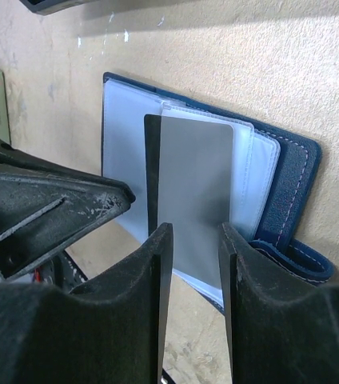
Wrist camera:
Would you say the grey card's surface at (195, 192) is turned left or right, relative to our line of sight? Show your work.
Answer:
Normal (right, down, forward): (-0.73, 0.23, -0.65)
Result: Left
